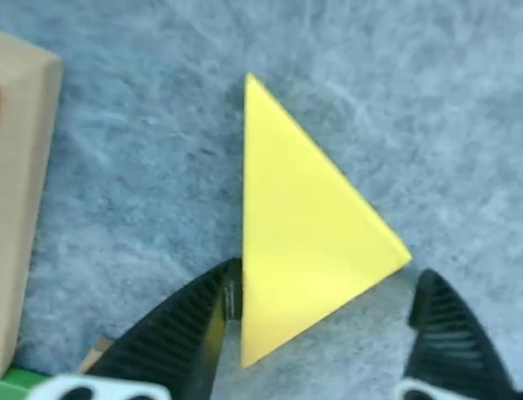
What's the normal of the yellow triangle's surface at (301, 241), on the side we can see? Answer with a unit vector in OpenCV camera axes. [-0.03, 0.36, -0.93]
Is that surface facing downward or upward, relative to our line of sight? Down.
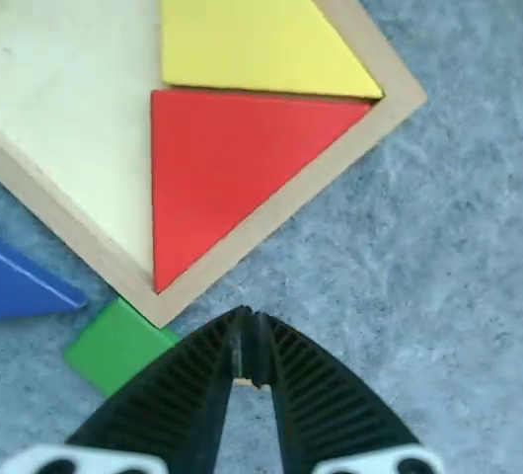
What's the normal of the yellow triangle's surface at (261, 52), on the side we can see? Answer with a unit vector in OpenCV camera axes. [-0.05, 0.25, -0.97]
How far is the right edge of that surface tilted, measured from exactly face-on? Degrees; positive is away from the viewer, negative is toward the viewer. -3
